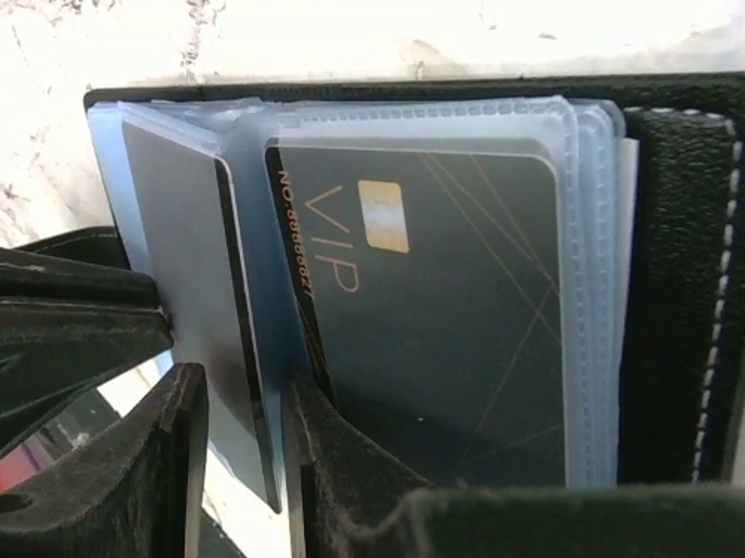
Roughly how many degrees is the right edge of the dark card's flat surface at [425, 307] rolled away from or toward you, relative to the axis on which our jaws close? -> 49 degrees toward
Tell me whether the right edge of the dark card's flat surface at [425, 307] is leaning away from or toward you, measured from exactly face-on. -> Toward
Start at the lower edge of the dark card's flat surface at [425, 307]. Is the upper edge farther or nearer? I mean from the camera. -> Nearer
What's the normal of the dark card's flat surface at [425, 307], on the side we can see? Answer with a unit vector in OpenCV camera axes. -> x=-0.66, y=0.36, z=-0.66
